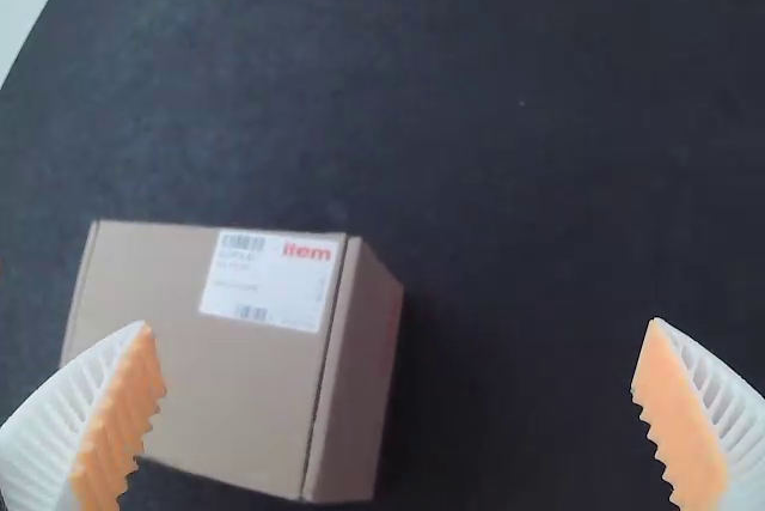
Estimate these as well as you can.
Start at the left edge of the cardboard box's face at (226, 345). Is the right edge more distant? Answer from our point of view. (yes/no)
no
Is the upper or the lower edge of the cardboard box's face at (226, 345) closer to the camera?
the lower edge
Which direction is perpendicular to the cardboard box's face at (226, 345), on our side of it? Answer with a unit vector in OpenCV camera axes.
(-0.30, -0.35, -0.89)
